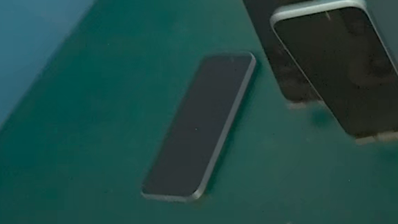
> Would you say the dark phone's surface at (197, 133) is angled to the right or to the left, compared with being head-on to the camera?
Left
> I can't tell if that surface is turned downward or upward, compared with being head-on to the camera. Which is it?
Up
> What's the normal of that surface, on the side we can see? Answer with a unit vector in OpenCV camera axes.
x=-0.61, y=-0.43, z=-0.67
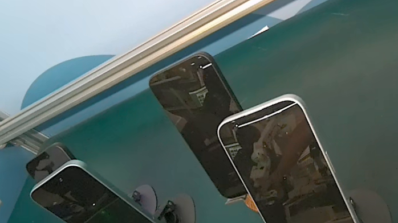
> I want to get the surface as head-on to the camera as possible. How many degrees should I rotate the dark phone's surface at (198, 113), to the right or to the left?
Turn it 22° right
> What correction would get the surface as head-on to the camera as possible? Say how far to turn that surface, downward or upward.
Turn it 32° up
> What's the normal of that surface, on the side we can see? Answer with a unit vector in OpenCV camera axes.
x=-0.33, y=0.49, z=-0.81
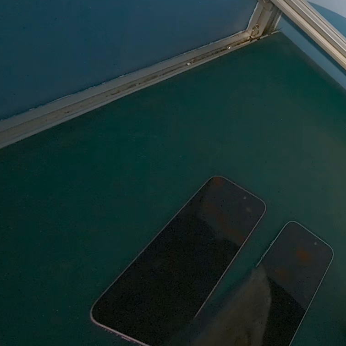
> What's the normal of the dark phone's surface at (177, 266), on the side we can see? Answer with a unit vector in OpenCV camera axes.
x=0.13, y=-0.47, z=-0.87
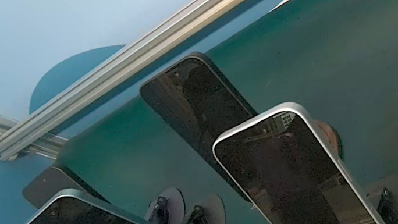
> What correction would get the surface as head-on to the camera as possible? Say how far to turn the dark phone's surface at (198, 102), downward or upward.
Turn it 36° up
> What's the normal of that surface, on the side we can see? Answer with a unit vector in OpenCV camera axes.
x=-0.36, y=0.57, z=-0.74
